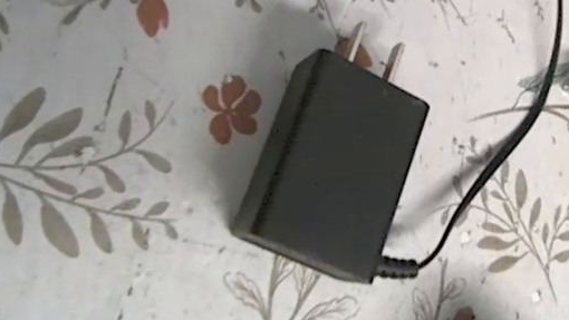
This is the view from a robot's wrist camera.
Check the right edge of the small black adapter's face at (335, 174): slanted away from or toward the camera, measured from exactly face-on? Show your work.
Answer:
Normal (right, down, forward): x=0.28, y=-0.09, z=-0.96
Result: Away from the camera.
